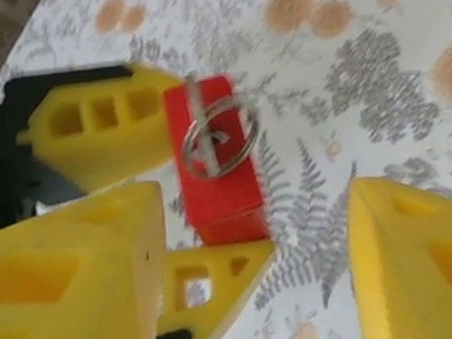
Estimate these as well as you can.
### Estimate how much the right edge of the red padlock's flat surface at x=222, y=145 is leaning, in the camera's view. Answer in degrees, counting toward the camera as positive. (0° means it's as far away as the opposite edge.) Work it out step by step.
Normal (right, down, forward): [-0.11, -0.31, -0.94]
Result: 7

